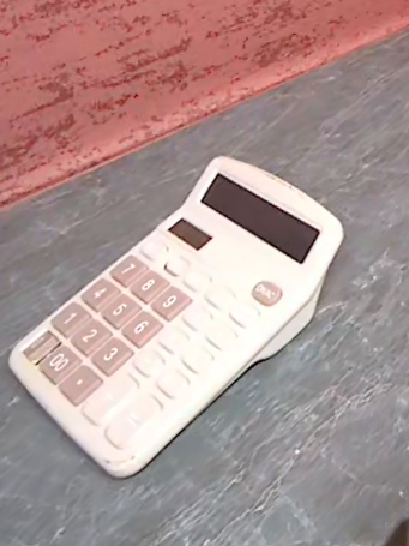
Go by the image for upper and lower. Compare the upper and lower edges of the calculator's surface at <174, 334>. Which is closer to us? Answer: Lower.
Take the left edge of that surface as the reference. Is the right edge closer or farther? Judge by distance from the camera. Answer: Closer.
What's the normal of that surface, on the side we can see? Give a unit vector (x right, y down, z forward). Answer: [-0.42, -0.65, -0.64]
